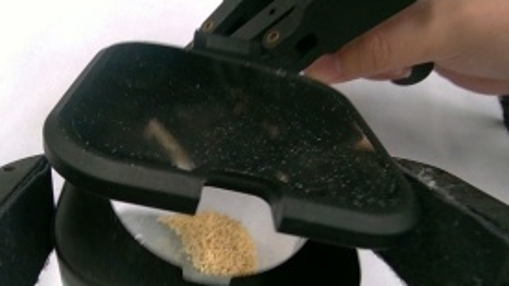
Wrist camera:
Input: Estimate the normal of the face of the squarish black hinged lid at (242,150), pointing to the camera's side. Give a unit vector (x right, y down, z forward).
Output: [0.28, -0.77, -0.58]
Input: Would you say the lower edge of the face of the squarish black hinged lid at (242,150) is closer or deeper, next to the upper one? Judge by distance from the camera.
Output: Closer
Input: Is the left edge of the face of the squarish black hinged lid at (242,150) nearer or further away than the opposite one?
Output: Nearer
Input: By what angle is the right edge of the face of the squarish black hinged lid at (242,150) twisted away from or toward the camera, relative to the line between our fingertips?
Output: 9 degrees away
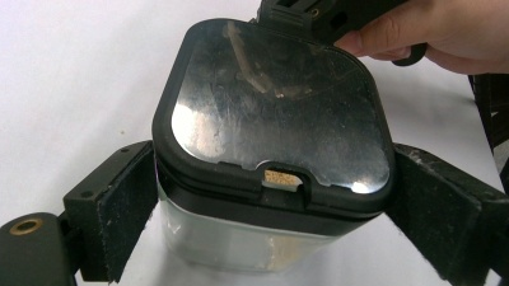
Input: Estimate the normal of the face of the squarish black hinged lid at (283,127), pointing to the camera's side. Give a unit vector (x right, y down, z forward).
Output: [0.22, -0.53, -0.82]
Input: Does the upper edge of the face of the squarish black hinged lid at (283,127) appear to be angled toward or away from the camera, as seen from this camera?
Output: Away
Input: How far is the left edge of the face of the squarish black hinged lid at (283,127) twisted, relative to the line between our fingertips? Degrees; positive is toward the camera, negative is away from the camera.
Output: 10
